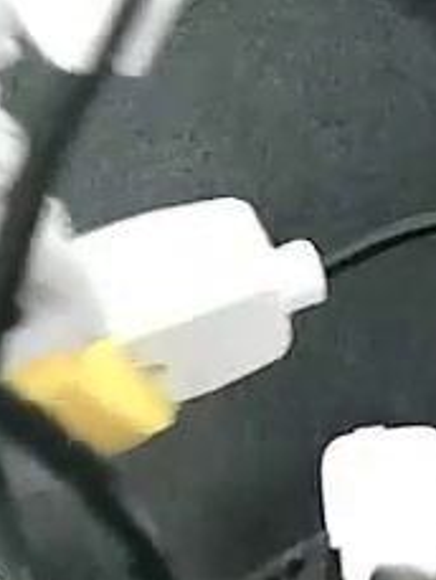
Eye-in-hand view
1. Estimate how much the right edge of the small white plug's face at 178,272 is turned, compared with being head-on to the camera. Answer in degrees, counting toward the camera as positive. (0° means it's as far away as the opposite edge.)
-1
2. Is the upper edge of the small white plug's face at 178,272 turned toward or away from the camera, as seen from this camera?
away from the camera
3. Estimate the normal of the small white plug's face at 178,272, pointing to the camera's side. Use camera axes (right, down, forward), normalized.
[0.04, -0.52, -0.85]
